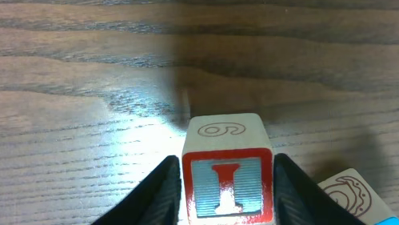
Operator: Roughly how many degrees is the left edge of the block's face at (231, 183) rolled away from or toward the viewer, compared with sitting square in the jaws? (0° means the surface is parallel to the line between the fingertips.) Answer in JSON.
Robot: {"direction": "none", "degrees": 0}
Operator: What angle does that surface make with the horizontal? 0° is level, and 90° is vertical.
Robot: 2 deg
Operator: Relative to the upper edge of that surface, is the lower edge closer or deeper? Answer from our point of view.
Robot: Deeper
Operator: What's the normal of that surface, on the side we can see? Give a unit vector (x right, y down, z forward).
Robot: x=-0.10, y=0.33, z=-0.94
